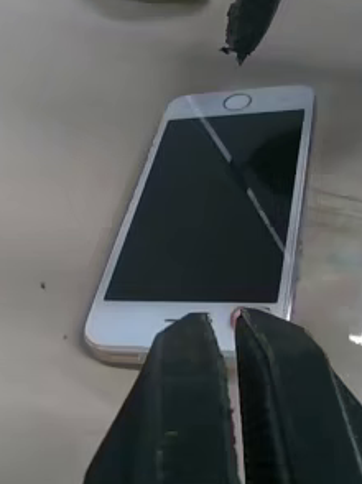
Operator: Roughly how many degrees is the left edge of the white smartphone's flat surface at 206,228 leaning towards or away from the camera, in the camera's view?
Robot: Away by 4 degrees.
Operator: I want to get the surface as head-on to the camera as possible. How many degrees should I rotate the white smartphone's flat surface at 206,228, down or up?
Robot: Turn it down by 43 degrees.
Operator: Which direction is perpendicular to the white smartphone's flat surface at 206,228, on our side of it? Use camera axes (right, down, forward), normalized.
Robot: x=-0.08, y=-0.67, z=-0.74
